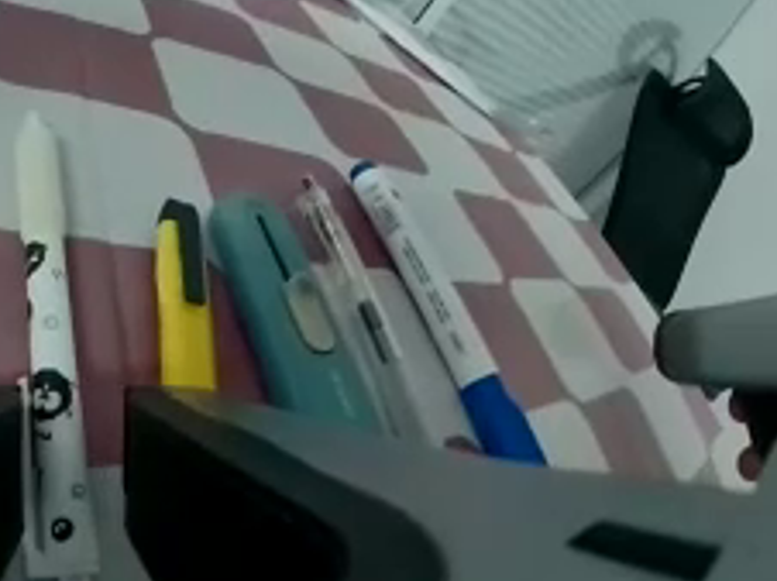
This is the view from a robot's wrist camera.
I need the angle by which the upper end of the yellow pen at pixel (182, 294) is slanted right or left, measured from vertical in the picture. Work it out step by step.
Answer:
Ends: upper (173, 200); lower (190, 392)
Result: 5° left
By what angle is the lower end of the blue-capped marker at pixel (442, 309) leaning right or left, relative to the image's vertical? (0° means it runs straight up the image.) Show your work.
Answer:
Ends: lower (519, 474); upper (359, 163)
Result: 27° right
